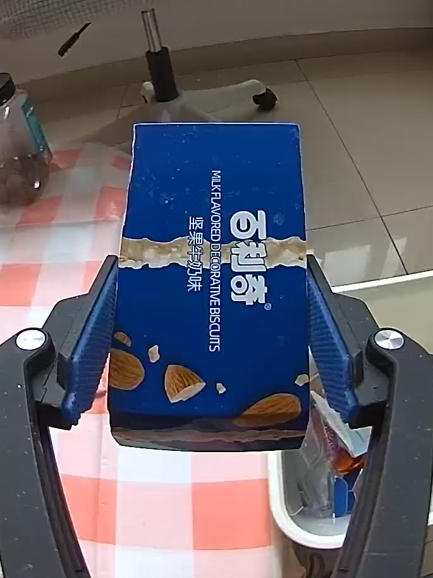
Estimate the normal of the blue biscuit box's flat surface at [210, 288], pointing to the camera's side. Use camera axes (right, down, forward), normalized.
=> x=-0.02, y=-0.17, z=-0.99
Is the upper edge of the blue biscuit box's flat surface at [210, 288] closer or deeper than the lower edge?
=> deeper
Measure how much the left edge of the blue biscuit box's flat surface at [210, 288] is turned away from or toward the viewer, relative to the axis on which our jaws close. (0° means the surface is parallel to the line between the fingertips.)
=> away by 2°
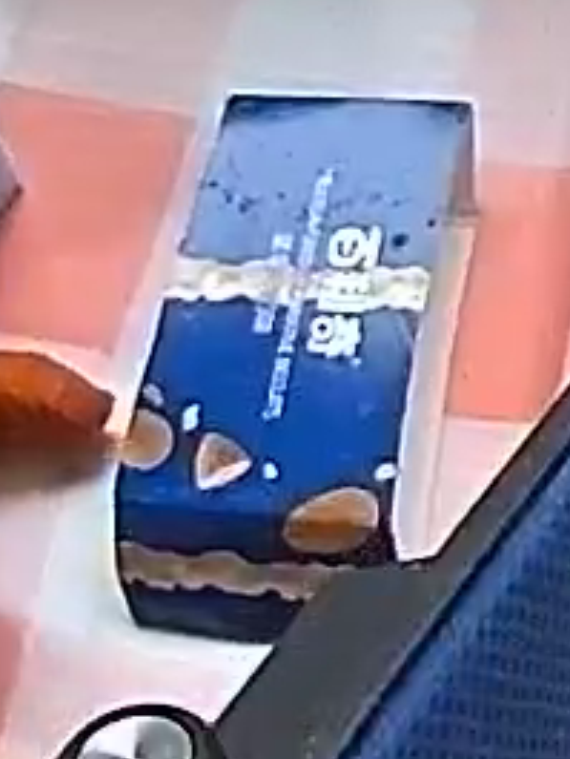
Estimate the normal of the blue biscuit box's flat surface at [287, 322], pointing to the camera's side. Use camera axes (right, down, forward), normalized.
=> x=-0.31, y=-0.51, z=-0.80
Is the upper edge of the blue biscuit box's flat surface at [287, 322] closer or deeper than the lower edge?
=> deeper
